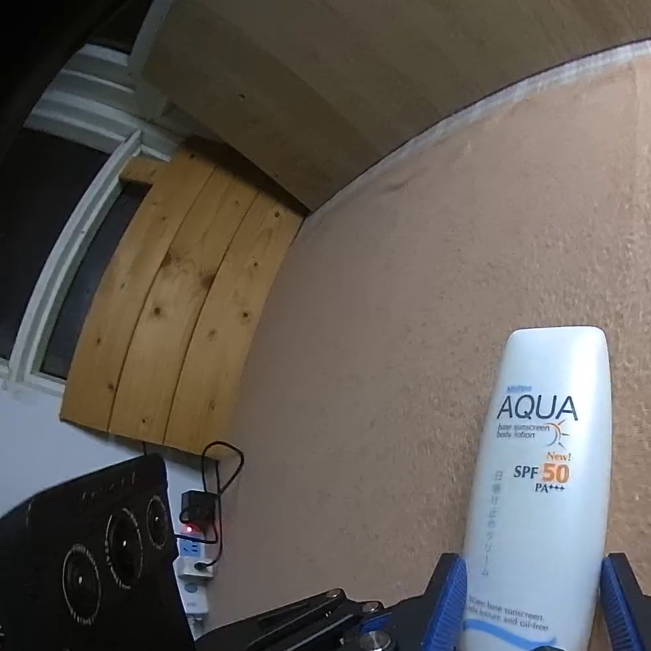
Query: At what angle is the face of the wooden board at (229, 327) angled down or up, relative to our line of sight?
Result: up by 15°
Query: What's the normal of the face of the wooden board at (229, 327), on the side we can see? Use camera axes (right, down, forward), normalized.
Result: x=0.25, y=-0.25, z=-0.94
